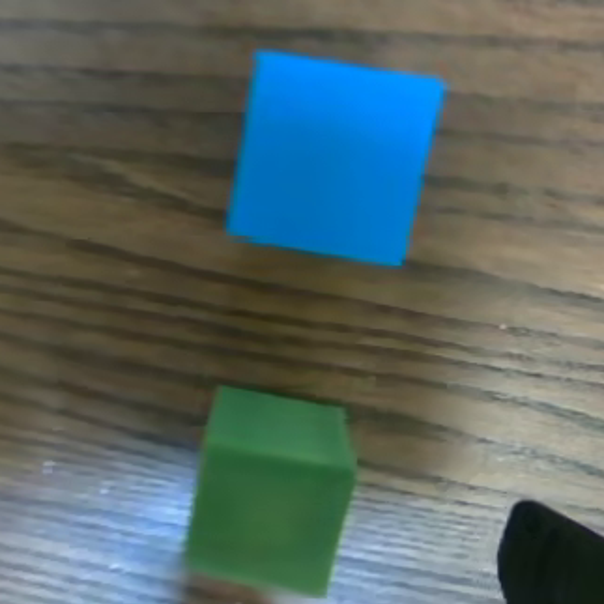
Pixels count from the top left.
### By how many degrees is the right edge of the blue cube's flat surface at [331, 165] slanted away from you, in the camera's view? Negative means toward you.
4

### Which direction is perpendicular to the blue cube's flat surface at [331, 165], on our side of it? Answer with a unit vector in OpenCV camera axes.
(0.02, 0.14, -0.99)

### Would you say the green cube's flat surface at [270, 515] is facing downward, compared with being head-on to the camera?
yes

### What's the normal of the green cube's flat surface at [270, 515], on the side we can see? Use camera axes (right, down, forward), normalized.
(0.07, 0.19, -0.98)

